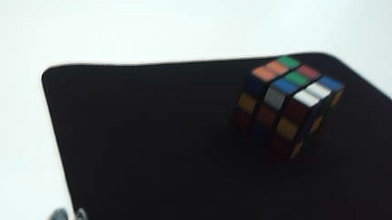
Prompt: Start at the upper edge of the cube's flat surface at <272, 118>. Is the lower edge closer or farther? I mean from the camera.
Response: Farther.

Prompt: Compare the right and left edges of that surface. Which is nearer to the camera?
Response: Right.

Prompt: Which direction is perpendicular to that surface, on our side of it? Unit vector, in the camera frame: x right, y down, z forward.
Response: [-0.63, 0.34, -0.70]

